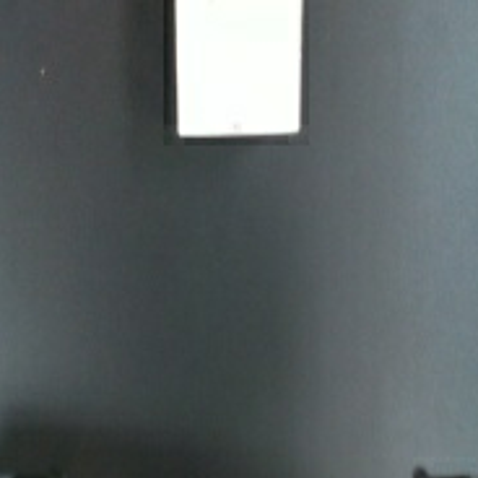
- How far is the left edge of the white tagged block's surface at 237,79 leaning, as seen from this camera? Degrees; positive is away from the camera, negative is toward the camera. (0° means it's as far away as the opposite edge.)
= -6
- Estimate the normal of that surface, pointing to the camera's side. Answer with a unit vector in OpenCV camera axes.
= x=0.11, y=0.14, z=-0.98
